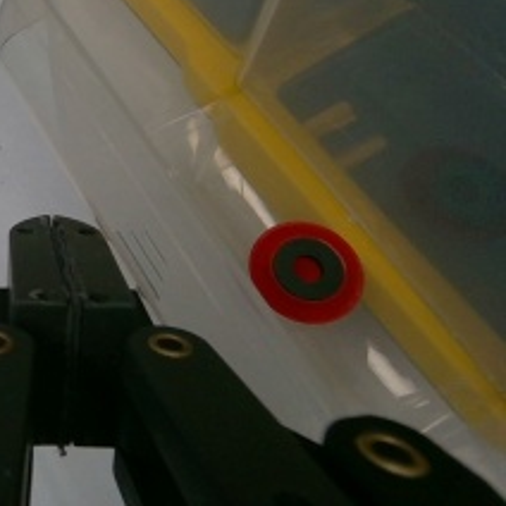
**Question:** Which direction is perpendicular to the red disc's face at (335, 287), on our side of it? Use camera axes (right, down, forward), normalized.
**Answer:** (0.03, -0.17, -0.98)

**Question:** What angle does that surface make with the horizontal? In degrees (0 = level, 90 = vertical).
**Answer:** 16°.

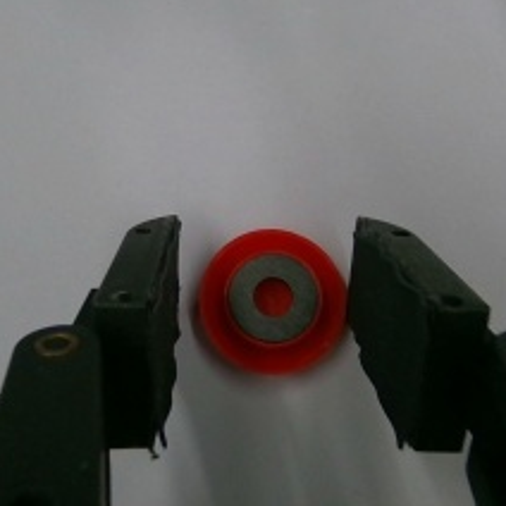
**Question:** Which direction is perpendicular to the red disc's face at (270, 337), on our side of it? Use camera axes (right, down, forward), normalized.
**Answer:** (0.06, -0.13, -0.99)

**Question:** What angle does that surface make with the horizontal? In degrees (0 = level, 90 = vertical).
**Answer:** 8°.

